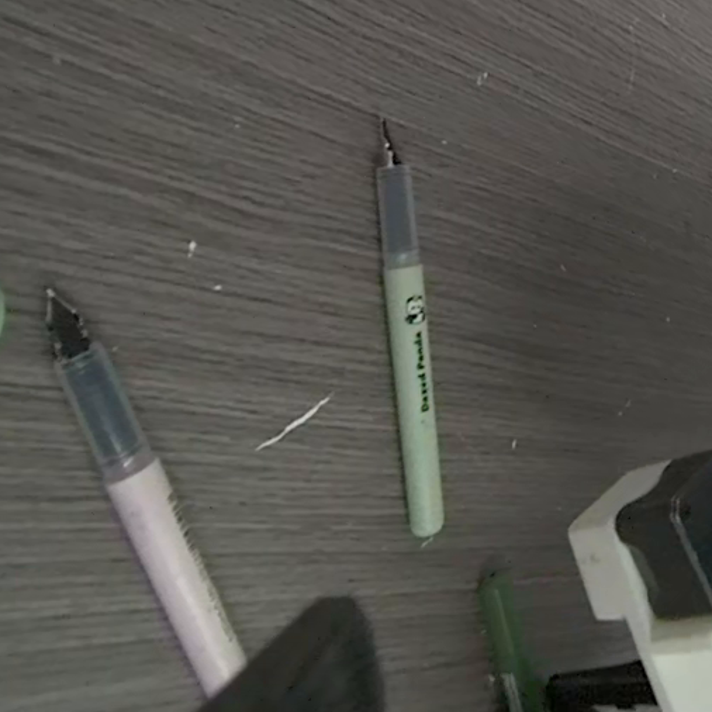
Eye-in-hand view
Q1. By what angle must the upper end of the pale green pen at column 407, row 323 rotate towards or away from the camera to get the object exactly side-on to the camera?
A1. turn it away from the camera by 5 deg

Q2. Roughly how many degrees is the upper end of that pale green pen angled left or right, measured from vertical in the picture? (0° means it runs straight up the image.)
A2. left by 5 deg

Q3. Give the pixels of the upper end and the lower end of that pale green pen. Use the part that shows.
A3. column 387, row 119 and column 428, row 538

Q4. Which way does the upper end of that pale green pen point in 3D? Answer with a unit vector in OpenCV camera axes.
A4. x=-0.14, y=-0.98, z=-0.11

